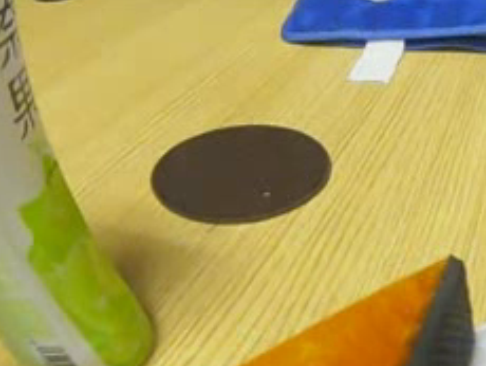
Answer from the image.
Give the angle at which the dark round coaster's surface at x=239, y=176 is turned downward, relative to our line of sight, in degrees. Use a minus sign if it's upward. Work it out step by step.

Normal (right, down, forward): [-0.10, -0.83, -0.55]
Result: -57

